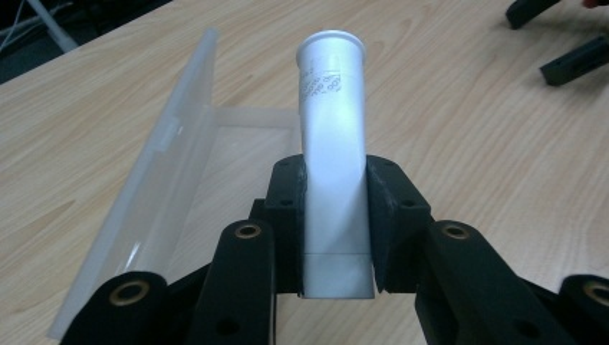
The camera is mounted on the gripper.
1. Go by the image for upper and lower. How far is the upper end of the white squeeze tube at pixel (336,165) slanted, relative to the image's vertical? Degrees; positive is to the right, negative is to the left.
0
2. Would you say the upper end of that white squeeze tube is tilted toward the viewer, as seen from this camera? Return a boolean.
False
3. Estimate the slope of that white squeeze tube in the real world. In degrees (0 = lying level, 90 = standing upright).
18 degrees.
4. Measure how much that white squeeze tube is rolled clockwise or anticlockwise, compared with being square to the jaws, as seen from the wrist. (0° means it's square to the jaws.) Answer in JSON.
{"direction": "clockwise", "degrees": 1}
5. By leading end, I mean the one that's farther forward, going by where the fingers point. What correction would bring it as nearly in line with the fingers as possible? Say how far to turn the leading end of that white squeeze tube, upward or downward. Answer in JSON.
{"turn": "down", "degrees": 56}
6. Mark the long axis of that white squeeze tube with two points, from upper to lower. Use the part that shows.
(334,30) and (336,299)
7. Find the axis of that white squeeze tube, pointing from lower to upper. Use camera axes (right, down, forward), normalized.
[0.02, -0.96, 0.27]
